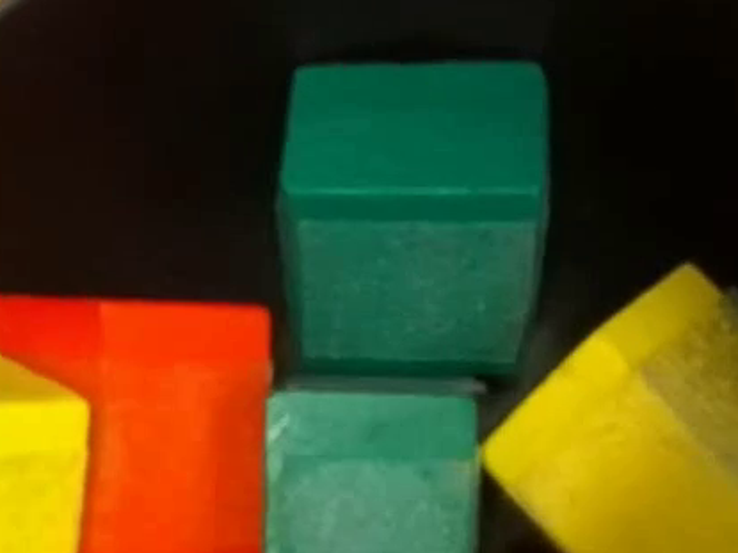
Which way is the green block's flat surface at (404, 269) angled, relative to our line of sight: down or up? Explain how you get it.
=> Normal (right, down, forward): [-0.04, 0.57, -0.82]
Result: Down
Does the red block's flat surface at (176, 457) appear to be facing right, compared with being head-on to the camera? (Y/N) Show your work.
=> Normal (right, down, forward): [0.32, -0.11, -0.94]
Result: Y
